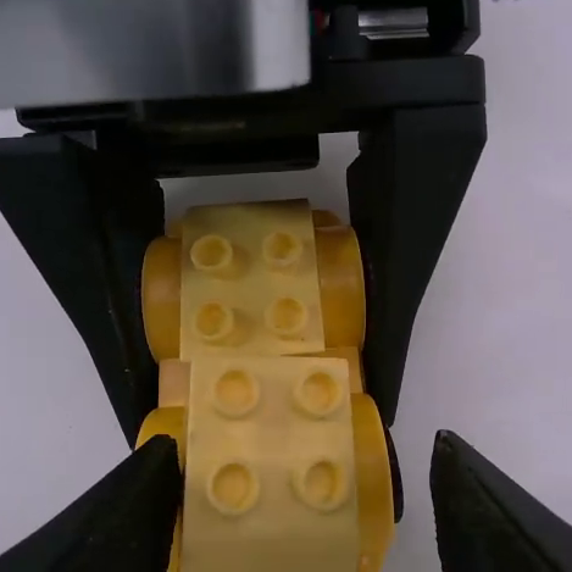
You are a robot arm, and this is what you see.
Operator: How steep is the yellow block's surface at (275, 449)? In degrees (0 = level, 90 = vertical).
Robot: 5°.
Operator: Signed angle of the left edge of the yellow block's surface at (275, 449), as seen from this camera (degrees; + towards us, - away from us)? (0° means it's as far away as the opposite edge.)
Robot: 3
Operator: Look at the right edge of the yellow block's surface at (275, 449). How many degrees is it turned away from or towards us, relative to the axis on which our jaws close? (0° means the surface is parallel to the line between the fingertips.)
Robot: 7° away from us.
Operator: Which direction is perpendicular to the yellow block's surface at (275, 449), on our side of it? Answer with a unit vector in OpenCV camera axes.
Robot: [0.08, -0.38, -0.92]
